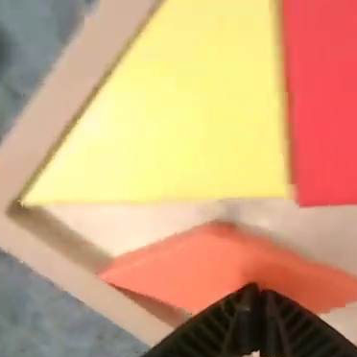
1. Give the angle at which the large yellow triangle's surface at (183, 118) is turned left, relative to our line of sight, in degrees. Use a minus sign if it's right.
14
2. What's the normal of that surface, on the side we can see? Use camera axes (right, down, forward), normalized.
x=-0.25, y=0.26, z=-0.93
